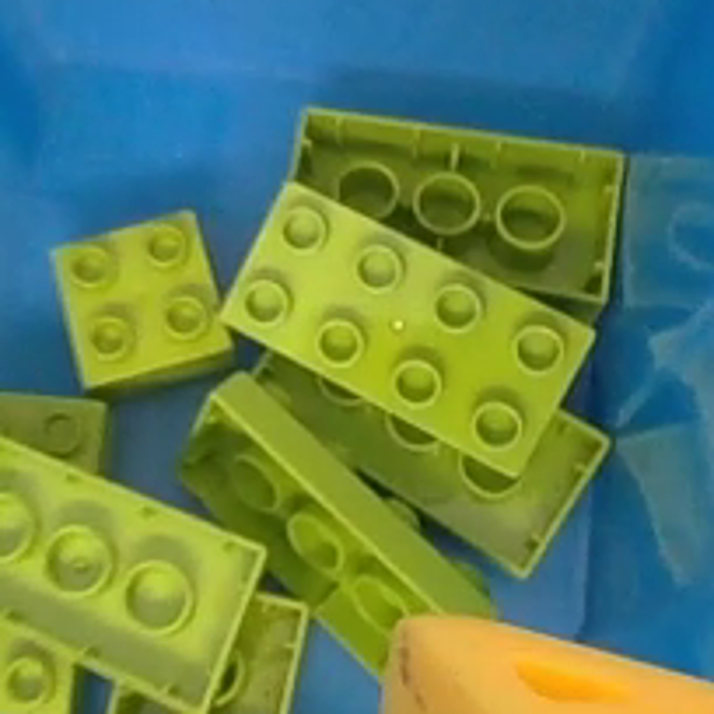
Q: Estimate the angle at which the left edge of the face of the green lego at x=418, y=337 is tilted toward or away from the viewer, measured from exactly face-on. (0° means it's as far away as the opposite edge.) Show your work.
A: Normal (right, down, forward): x=-0.06, y=-0.04, z=-1.00
Result: Away by 1 degree
